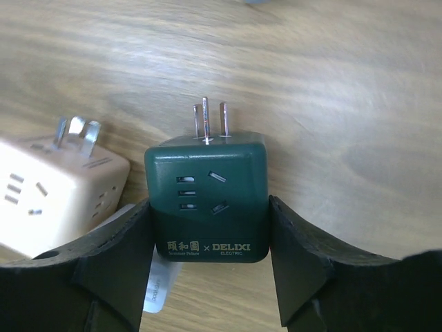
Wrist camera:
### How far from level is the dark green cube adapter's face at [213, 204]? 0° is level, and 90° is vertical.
1 degree.

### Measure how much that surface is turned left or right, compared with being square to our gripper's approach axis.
7 degrees left.

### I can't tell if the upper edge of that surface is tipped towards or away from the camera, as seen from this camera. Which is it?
Towards.

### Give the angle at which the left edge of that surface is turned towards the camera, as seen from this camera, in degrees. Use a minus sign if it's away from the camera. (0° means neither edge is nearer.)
-8

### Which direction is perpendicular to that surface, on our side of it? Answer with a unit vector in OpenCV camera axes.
x=-0.10, y=0.17, z=-0.98

